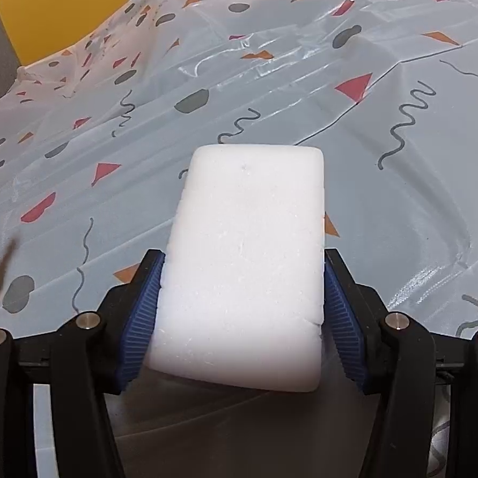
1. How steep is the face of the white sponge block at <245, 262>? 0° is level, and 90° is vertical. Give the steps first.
Normal (right, down, forward): (-0.12, -0.45, -0.89)
Up: (-0.32, -0.54, -0.78)
Result: 14°
